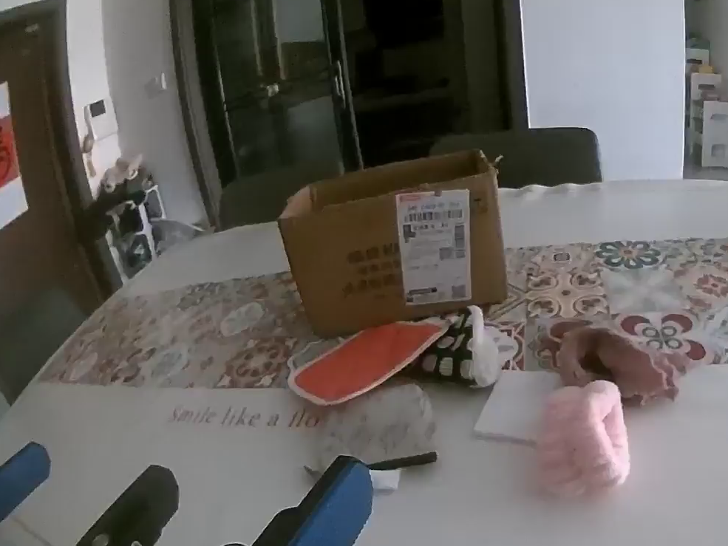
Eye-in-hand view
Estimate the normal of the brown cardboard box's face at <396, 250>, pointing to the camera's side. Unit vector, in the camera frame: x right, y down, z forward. [-0.09, 0.44, -0.89]
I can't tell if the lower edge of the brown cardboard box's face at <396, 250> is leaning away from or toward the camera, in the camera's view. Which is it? Away
